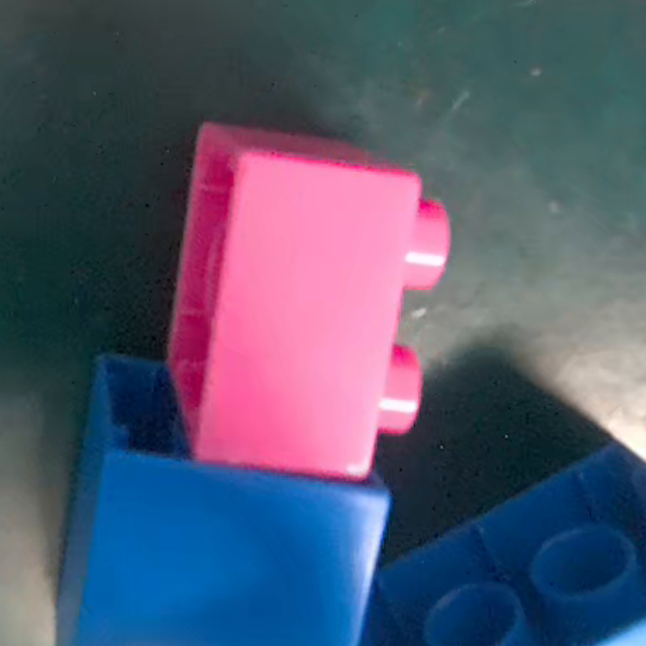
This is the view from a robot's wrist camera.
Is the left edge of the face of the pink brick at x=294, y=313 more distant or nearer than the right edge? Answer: Nearer.
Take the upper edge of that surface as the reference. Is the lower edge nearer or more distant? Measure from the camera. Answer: More distant.
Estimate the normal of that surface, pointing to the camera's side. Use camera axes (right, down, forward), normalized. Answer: (0.20, 0.34, -0.92)
